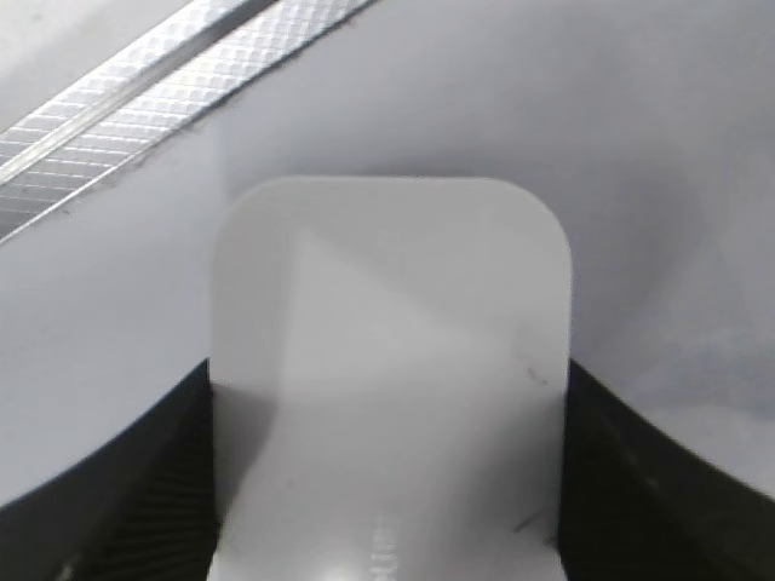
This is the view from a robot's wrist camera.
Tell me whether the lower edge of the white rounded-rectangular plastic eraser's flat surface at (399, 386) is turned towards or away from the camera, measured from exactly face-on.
Away from the camera.
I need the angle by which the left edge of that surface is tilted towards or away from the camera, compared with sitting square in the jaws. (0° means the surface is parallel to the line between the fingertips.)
3° away from the camera.
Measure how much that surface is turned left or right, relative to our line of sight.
1° left.
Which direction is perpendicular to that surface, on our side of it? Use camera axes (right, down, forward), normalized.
[-0.04, 0.09, -1.00]
